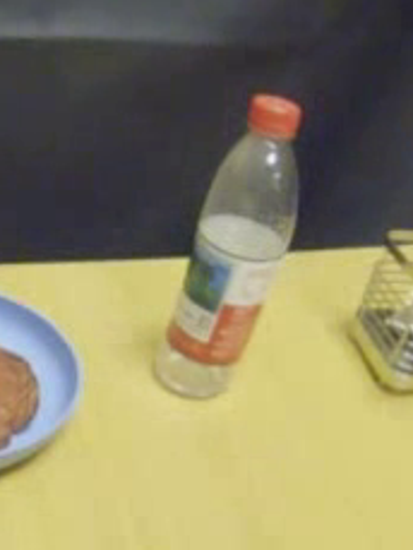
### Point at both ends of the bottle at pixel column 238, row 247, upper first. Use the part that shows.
column 277, row 96 and column 179, row 394

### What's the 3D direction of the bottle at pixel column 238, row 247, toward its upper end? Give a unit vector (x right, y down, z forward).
x=0.29, y=-0.89, z=-0.35

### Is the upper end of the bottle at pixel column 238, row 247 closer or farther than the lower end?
closer

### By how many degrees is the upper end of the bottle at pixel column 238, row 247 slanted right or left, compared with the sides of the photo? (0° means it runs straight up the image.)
right by 18 deg

